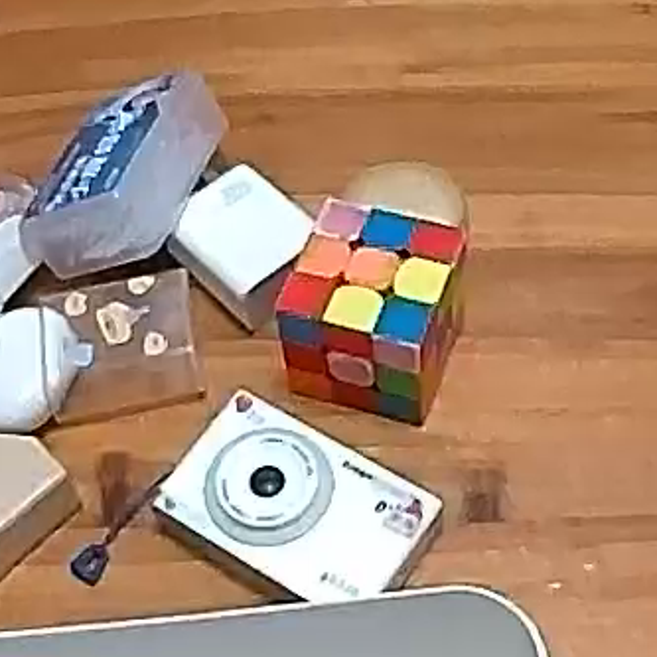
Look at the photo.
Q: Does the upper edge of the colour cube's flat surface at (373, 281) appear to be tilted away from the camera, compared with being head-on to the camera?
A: yes
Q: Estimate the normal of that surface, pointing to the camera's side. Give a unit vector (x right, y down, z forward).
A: (-0.09, -0.57, -0.82)
